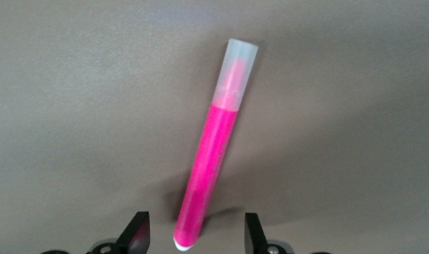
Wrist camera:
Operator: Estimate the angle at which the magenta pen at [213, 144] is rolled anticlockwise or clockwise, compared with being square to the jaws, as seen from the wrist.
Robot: clockwise by 17 degrees
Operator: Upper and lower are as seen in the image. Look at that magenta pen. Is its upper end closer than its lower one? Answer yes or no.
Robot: yes
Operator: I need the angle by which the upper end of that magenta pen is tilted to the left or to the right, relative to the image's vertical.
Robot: right by 16 degrees
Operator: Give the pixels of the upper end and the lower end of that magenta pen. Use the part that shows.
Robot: [243, 41] and [182, 250]
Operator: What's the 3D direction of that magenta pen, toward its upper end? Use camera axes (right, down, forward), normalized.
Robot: x=0.27, y=-0.94, z=-0.23
